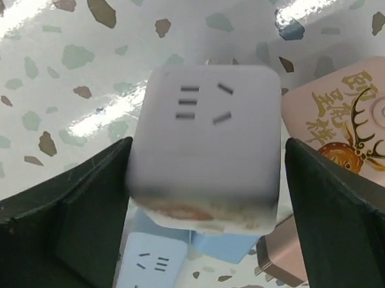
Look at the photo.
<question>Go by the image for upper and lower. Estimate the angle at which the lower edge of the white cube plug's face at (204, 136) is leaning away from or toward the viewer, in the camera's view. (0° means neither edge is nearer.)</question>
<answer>28 degrees toward the viewer</answer>
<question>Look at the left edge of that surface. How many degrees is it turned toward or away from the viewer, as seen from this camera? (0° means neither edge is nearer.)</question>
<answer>6 degrees away from the viewer</answer>
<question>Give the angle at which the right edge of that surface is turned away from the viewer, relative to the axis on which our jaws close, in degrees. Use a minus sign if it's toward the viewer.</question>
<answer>-4</answer>
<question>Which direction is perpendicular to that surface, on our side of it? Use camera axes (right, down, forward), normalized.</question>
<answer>x=-0.12, y=-0.44, z=-0.89</answer>
